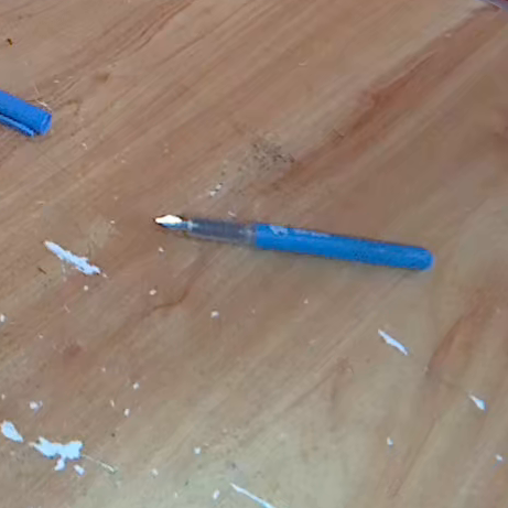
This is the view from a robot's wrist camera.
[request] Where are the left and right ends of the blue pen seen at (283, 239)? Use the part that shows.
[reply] (155, 222) and (433, 260)
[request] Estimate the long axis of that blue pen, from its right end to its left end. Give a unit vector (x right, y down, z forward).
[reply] x=-0.97, y=-0.08, z=-0.24
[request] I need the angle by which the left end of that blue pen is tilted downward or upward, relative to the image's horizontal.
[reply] Up by 8 degrees.
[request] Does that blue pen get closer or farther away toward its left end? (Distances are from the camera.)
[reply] Closer.
